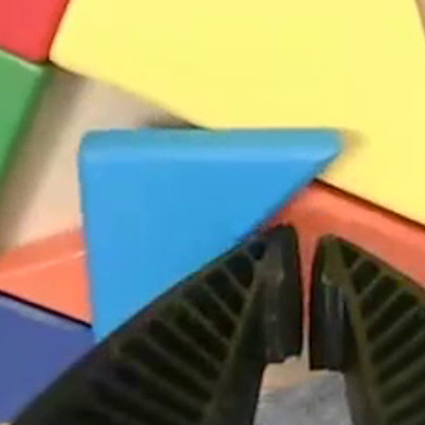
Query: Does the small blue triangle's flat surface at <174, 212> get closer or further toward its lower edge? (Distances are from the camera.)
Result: further
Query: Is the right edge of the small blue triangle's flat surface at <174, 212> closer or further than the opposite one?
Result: closer
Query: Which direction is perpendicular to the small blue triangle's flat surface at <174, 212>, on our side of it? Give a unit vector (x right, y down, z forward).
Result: x=-0.10, y=0.44, z=-0.89
